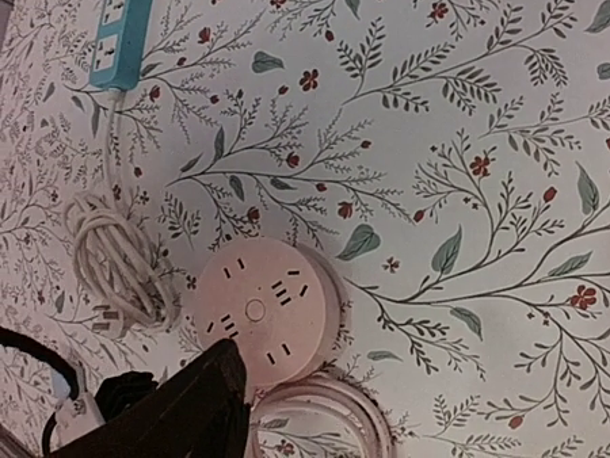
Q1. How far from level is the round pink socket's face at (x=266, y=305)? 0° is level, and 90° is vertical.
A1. 3 degrees

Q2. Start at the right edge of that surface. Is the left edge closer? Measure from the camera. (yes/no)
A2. No

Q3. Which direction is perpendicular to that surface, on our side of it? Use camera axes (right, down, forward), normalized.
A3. (-0.47, -0.03, -0.88)

